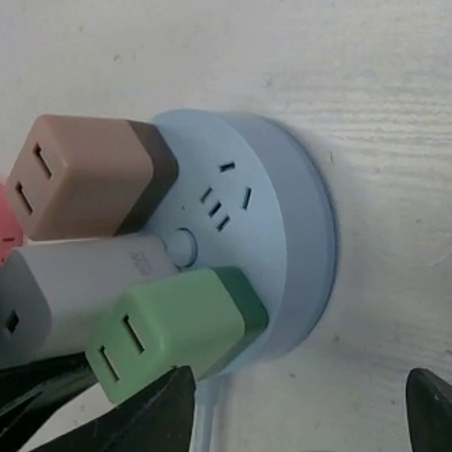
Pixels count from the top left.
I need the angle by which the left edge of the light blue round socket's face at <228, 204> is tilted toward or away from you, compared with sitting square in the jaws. 32° away.
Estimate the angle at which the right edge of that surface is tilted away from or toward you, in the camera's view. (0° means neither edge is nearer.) 40° toward.
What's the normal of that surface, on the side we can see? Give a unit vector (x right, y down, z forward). (-0.65, 0.02, -0.76)
